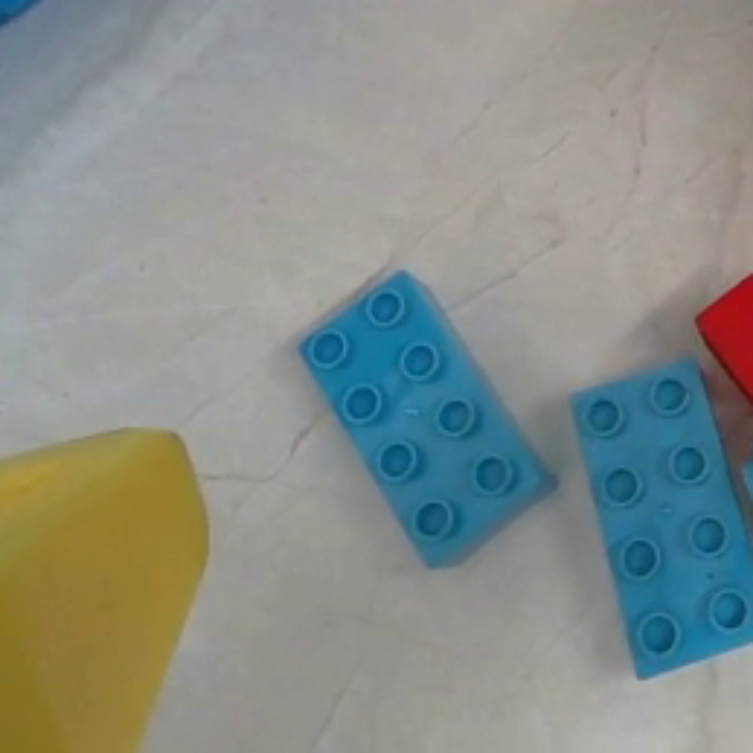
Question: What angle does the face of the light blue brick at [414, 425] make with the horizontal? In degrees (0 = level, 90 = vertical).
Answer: 1 deg.

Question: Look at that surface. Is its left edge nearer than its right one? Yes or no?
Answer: No.

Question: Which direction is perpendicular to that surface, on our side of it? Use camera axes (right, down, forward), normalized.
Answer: [-0.32, -0.12, -0.94]

